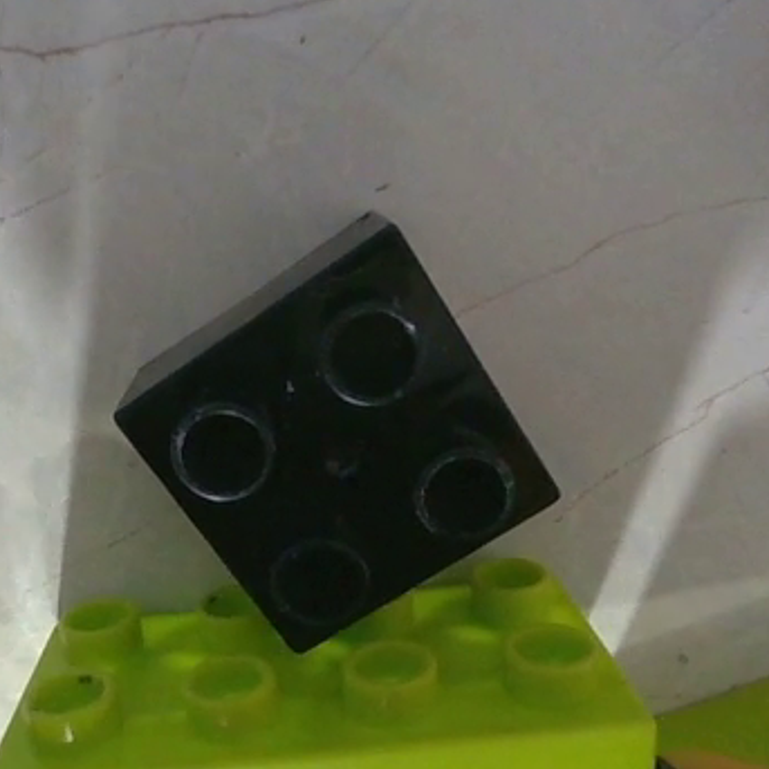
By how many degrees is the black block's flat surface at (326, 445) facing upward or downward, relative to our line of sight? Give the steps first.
Normal (right, down, forward): x=0.13, y=0.23, z=-0.97
Result: downward by 17°
